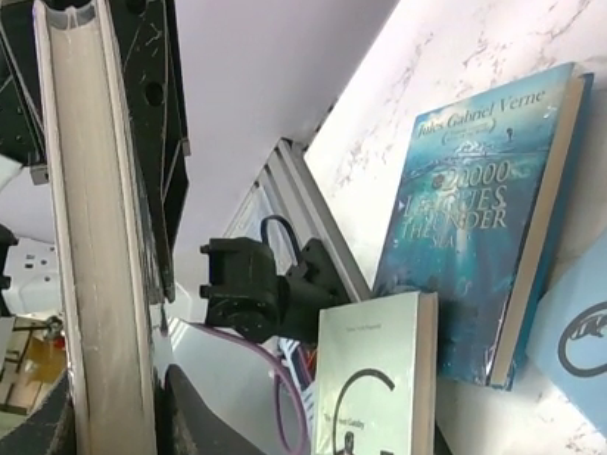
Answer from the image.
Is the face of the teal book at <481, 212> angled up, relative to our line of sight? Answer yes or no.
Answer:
yes
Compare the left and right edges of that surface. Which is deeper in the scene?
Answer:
the left edge
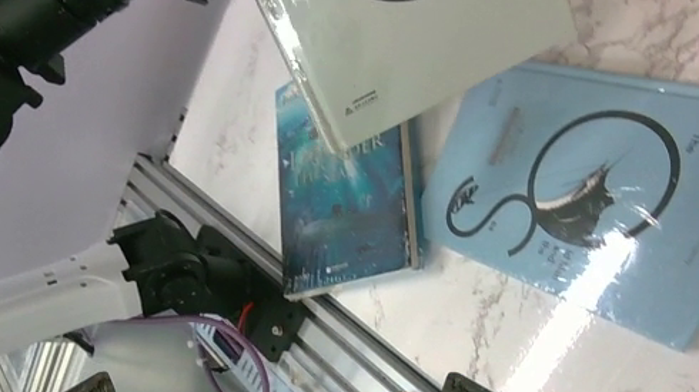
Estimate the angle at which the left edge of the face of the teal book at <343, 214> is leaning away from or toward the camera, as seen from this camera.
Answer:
43° away from the camera
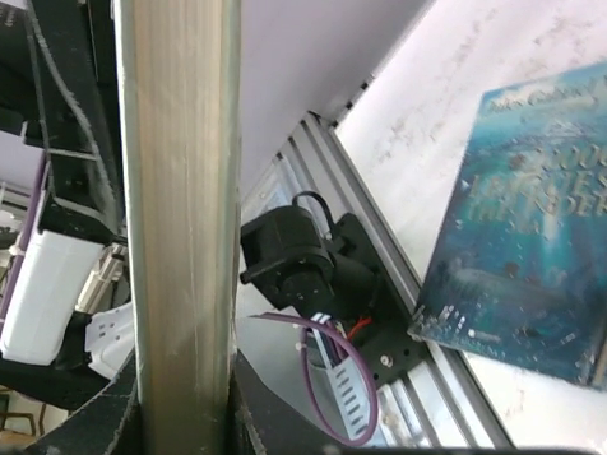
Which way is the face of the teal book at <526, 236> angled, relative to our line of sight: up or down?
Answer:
up
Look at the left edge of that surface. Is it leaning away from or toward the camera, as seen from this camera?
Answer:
away from the camera
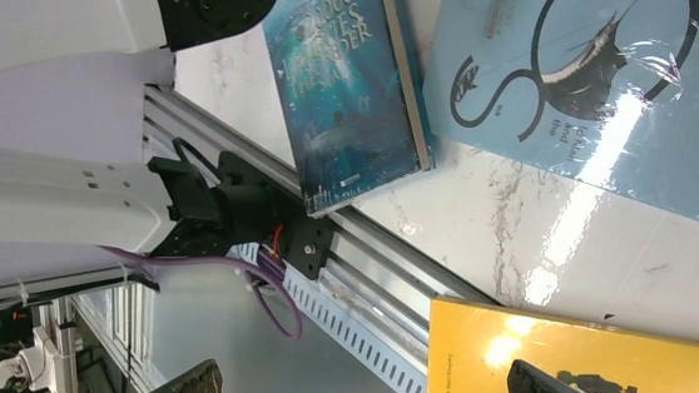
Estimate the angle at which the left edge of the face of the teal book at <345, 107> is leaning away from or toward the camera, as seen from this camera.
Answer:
48° away from the camera
